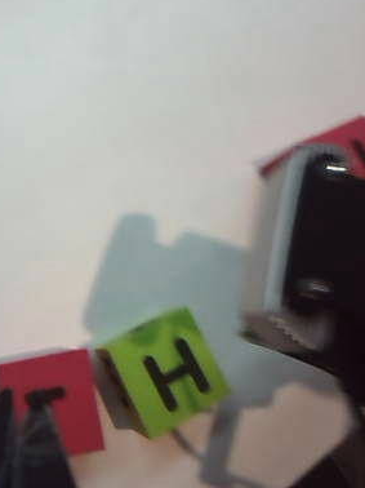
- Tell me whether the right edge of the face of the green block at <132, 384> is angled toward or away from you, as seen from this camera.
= Away from me.
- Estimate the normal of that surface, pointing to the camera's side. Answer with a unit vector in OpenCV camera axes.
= [0.28, -0.17, -0.95]
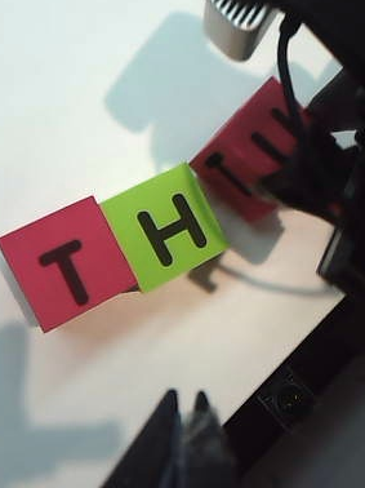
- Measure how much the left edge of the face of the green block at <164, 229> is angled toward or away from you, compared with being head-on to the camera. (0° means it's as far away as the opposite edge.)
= Toward me by 5°.
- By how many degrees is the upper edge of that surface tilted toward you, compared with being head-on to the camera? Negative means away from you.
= -2
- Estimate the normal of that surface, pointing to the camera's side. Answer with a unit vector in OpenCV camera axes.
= [0.12, -0.02, -0.99]
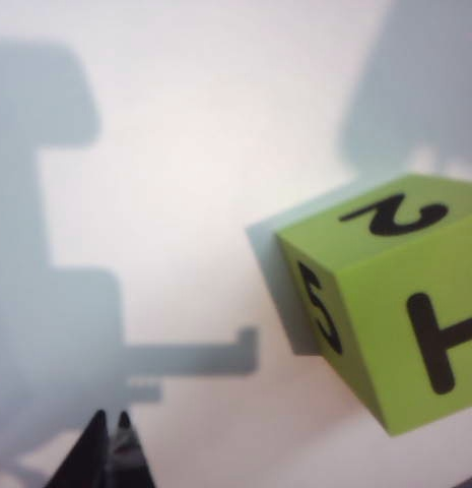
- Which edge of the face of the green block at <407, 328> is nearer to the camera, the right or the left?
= The left edge.
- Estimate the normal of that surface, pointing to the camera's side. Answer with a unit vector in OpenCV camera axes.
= [0.18, 0.28, -0.94]
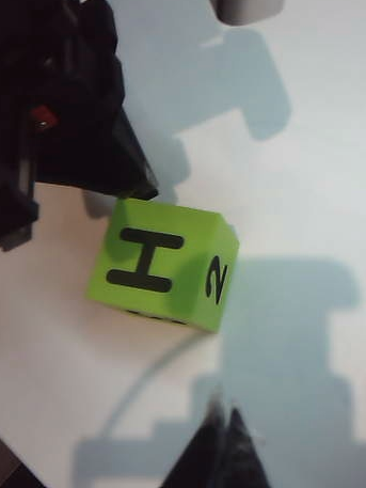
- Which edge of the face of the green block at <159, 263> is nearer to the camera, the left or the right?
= The right edge.
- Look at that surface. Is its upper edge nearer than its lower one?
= No.
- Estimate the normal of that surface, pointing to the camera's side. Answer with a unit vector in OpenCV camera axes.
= [-0.23, -0.29, -0.93]
